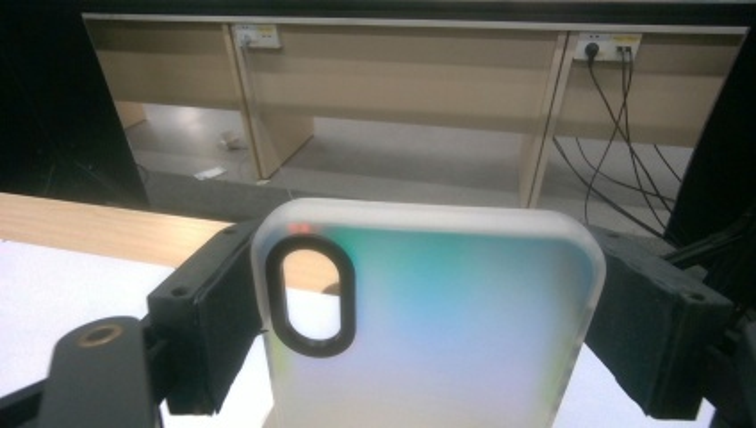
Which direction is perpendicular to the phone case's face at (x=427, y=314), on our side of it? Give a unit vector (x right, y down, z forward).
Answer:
(-0.06, 0.40, -0.91)
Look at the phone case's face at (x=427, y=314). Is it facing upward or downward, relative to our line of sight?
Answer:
down
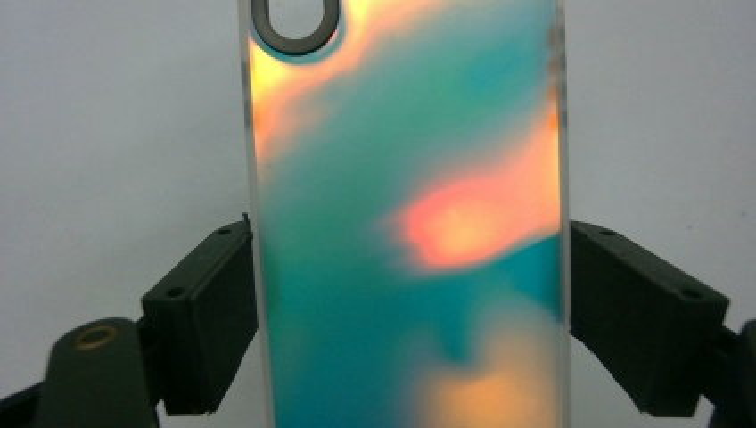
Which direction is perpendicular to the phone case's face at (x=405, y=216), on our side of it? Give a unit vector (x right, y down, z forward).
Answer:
(0.00, 0.05, -1.00)
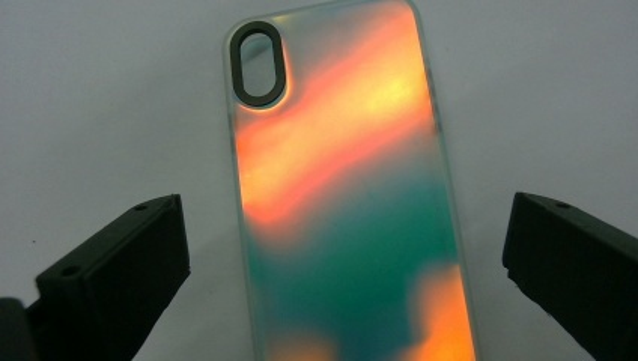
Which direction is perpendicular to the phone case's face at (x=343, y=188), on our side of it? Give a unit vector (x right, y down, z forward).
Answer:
(-0.06, -0.13, -0.99)
